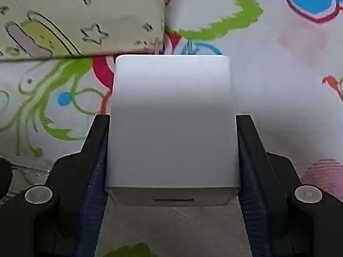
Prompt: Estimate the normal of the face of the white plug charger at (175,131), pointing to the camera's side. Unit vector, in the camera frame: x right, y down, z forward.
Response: x=-0.03, y=-0.37, z=-0.93

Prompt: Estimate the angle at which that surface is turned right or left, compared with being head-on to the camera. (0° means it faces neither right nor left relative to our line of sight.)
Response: left by 1°

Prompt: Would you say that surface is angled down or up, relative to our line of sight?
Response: up

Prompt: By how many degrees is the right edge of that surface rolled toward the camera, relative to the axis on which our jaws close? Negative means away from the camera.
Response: 2

